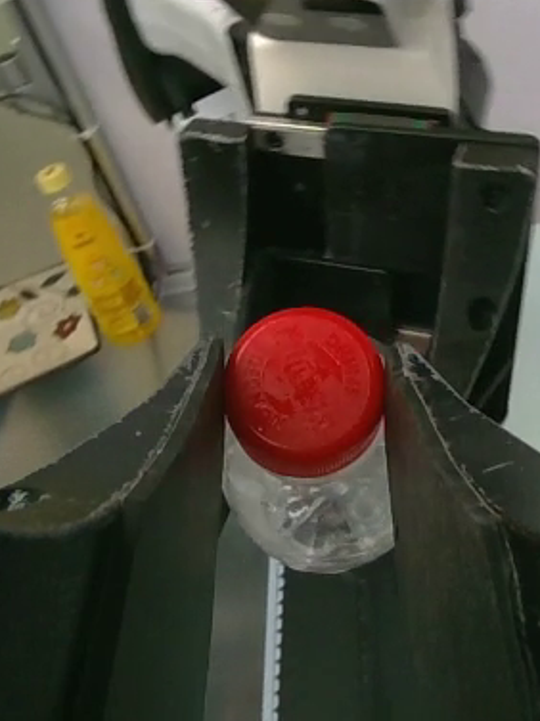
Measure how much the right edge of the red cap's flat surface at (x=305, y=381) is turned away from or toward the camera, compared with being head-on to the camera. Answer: 3° toward
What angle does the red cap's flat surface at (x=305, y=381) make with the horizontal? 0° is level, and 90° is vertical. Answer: 30°
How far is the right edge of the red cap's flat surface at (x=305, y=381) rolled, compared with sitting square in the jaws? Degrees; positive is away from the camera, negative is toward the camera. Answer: -1
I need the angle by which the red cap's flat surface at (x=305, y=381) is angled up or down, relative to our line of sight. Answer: 13° up
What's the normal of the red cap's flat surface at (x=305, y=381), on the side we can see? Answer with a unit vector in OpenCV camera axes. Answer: [-0.09, -0.26, -0.96]
